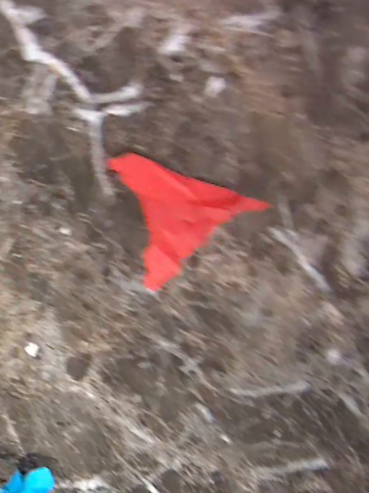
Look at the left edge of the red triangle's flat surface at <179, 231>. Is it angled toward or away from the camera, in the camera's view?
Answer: Toward.
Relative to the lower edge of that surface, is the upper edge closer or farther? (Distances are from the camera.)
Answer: Closer.
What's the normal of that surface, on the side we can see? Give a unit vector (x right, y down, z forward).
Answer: [0.55, 0.23, -0.80]
